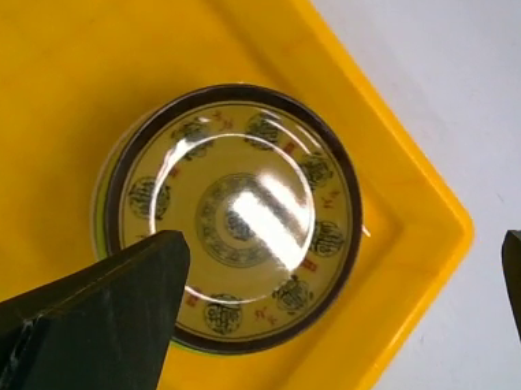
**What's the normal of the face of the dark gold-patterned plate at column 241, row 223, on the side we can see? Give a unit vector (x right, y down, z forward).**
(0.32, -0.01, -0.95)

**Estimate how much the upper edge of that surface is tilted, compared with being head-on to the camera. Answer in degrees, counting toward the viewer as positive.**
3

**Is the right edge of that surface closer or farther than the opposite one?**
Farther.

